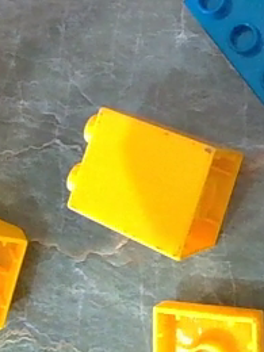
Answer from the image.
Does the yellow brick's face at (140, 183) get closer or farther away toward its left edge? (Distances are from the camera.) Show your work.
Normal (right, down, forward): x=-0.45, y=0.01, z=-0.89
Result: Farther away.

